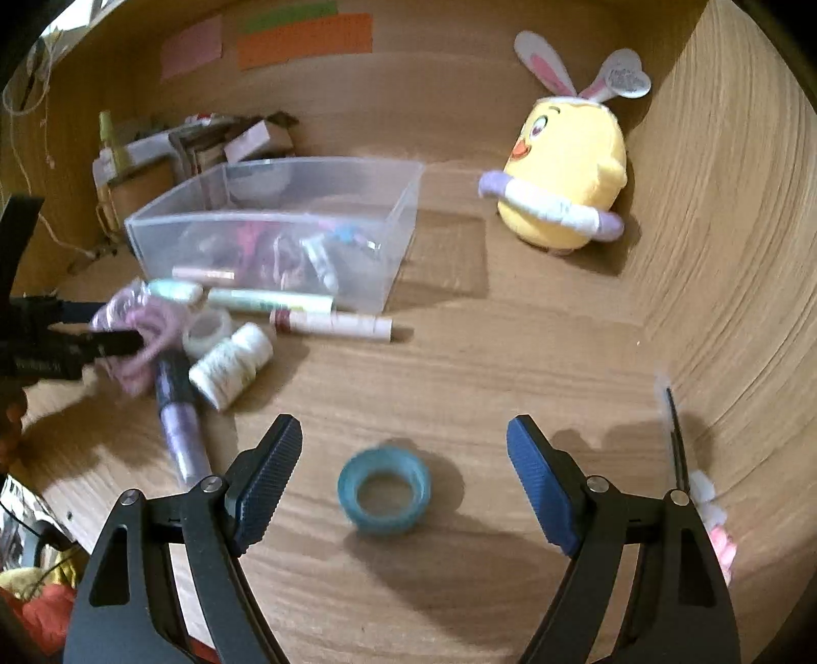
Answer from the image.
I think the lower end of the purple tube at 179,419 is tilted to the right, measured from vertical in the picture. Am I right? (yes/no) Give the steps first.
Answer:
Ends: lower 196,488; upper 170,348
Result: Yes.
